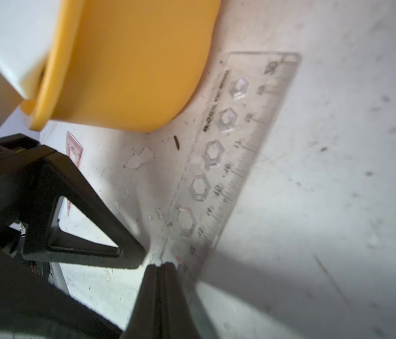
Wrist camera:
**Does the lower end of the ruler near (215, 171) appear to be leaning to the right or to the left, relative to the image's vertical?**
to the left

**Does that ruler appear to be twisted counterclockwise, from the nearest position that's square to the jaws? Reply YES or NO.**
NO

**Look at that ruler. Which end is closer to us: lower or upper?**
the upper end

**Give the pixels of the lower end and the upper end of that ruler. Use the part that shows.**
(165, 282) and (271, 46)

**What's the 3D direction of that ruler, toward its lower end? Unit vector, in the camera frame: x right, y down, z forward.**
(-0.40, 0.89, 0.23)

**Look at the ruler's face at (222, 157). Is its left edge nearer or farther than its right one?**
farther

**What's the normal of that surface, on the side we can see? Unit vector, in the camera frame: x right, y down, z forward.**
(-0.62, -0.08, -0.78)

